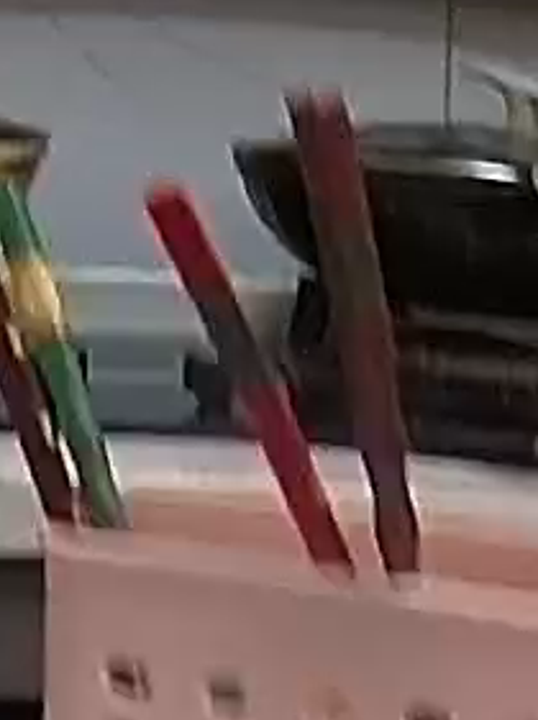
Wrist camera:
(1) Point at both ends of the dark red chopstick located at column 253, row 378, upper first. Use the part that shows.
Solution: column 159, row 183 and column 340, row 577
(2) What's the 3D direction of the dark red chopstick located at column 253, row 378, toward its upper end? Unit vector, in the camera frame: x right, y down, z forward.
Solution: [-0.36, -0.90, -0.26]
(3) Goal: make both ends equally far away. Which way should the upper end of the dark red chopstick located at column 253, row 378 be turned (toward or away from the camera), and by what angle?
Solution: Turn it 16 degrees away from the camera
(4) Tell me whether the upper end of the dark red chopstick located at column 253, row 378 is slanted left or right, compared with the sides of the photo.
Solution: Left
